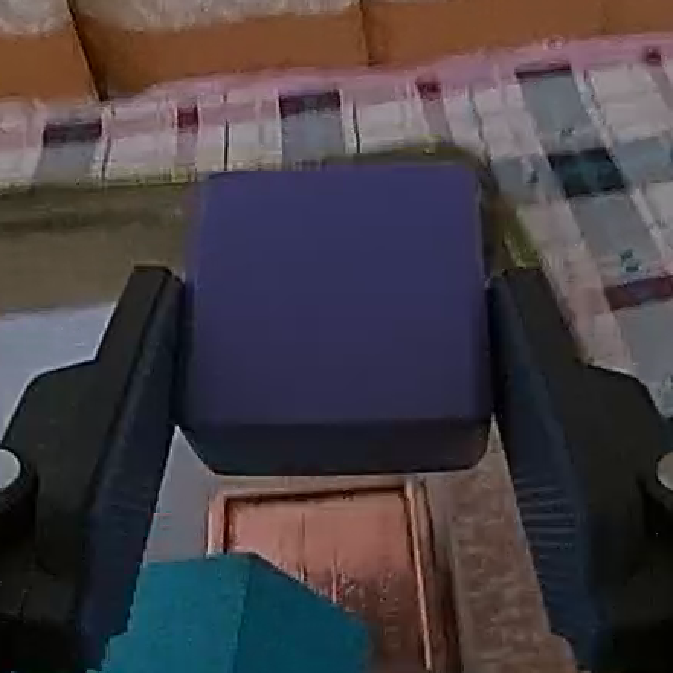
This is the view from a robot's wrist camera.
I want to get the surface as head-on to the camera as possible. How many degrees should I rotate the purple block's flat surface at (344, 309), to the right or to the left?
Turn it 5° to the right

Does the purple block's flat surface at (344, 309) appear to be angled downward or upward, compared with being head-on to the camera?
Upward

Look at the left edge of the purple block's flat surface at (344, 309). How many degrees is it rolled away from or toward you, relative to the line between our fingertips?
6° away from me

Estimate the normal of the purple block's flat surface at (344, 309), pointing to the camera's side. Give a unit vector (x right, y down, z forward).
(-0.09, -0.38, -0.92)

